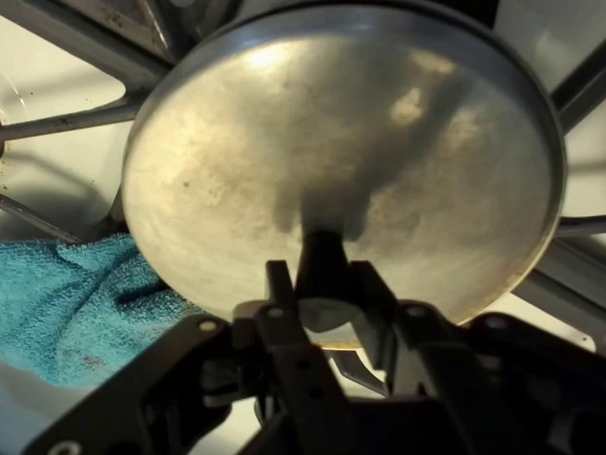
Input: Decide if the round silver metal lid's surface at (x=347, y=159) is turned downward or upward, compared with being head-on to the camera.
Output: down
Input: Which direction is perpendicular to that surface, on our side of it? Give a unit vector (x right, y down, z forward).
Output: (-0.01, 0.68, -0.74)
